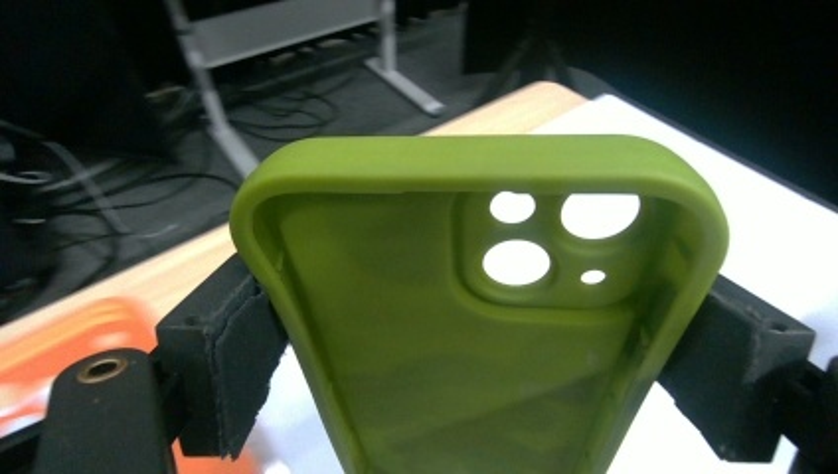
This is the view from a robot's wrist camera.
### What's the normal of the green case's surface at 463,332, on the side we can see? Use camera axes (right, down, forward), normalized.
x=-0.07, y=0.51, z=-0.86

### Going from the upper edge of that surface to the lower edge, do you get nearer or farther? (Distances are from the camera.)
Farther

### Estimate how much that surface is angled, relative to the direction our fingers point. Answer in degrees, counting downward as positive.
13

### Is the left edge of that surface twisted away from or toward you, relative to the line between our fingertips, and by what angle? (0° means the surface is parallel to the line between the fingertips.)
4° away from me

